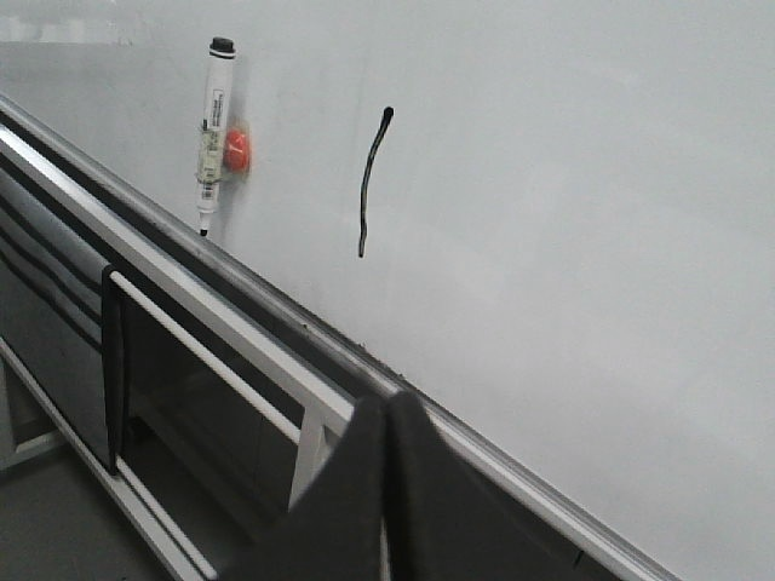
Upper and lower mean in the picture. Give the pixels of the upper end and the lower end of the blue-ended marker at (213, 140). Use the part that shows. (225, 38) and (203, 235)
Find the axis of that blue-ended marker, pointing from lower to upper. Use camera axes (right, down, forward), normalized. x=0.25, y=-0.82, z=-0.52
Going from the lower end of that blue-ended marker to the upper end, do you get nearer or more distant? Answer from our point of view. Nearer.
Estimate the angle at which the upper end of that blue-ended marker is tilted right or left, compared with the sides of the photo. 6 degrees right.
